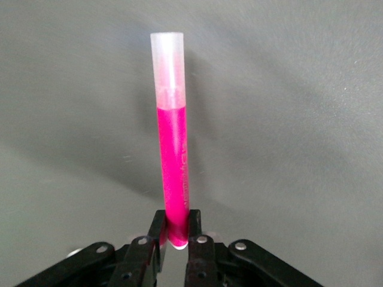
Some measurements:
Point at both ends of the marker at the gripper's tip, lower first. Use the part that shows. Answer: [179, 249] and [167, 32]
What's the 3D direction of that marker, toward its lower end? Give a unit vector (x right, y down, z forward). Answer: (0.02, 0.93, 0.36)
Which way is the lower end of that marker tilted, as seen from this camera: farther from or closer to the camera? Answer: farther
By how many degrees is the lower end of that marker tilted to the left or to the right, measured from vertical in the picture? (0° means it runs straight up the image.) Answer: right by 3°
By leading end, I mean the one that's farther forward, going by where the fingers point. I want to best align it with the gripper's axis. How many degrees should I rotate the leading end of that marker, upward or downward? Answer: turn it up by 73°
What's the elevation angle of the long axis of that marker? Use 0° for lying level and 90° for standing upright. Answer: 3°
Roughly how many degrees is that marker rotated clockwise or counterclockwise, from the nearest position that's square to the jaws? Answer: 0°
